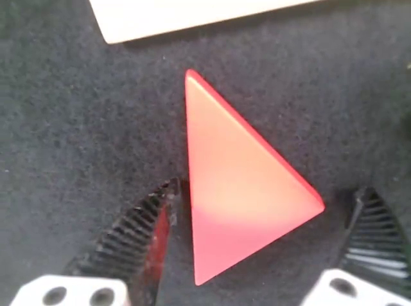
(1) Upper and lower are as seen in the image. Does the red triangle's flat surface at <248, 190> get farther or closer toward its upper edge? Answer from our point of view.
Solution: closer
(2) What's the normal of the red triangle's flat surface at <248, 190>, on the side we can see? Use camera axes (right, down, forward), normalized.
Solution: (-0.02, 0.39, -0.92)
